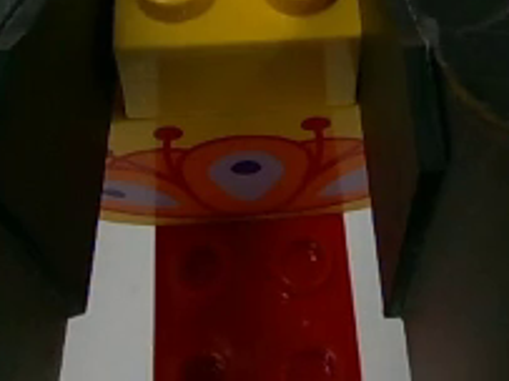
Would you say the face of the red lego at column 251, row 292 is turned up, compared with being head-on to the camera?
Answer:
Yes.
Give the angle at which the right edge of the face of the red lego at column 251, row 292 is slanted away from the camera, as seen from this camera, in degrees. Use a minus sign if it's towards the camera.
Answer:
-3
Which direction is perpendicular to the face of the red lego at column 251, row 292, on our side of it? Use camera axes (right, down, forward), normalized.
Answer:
(-0.04, -0.38, -0.92)
